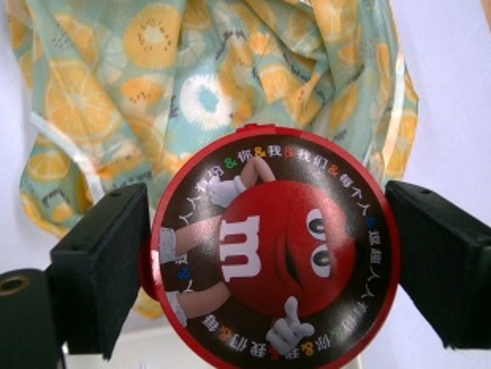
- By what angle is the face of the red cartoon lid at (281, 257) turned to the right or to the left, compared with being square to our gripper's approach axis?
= Right by 3 degrees
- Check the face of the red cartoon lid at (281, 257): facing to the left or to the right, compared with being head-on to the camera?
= Right
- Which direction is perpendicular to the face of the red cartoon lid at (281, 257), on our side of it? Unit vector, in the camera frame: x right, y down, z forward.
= x=0.08, y=-0.04, z=-1.00
